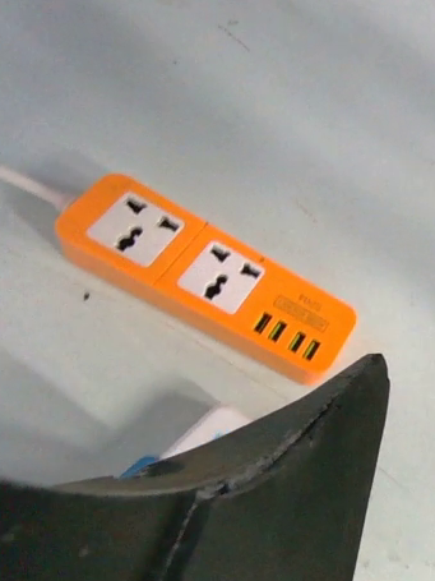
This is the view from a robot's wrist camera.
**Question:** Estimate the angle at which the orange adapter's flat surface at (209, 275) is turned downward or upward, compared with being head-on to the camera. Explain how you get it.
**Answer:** Normal (right, down, forward): [0.03, -0.34, -0.94]
Result: 22° upward

